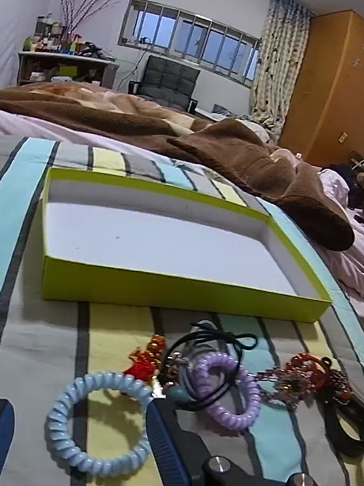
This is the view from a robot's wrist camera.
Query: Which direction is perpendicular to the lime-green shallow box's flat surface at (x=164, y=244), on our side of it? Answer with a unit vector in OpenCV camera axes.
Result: [0.39, -0.78, -0.49]
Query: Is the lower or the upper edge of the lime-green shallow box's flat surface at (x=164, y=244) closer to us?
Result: lower
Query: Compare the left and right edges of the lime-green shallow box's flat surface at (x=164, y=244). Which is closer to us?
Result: left
